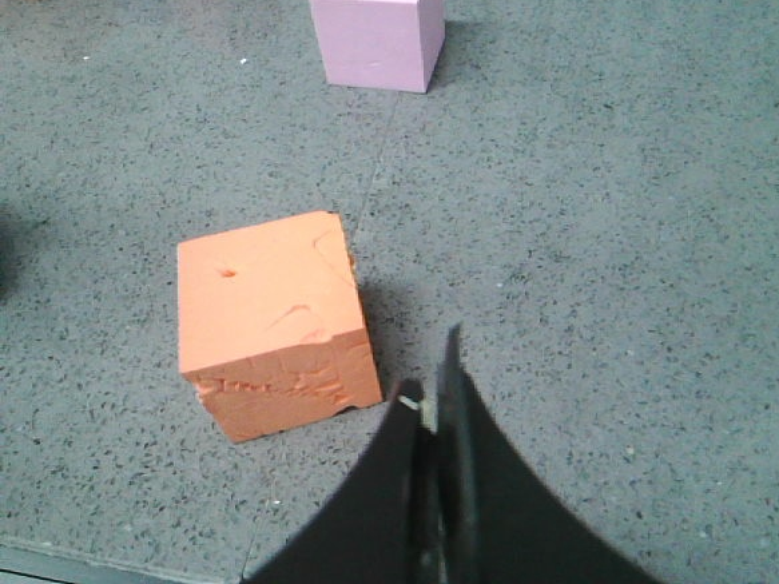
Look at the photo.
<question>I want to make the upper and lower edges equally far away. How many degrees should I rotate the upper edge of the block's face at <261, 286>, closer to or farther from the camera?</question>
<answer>Turn it closer to the camera by 37 degrees</answer>
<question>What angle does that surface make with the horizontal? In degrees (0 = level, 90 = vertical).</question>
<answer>1 degree</answer>
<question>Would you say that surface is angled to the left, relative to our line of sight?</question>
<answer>Yes</answer>
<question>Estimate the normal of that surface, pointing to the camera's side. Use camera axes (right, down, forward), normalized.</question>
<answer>x=-0.08, y=-0.57, z=-0.82</answer>
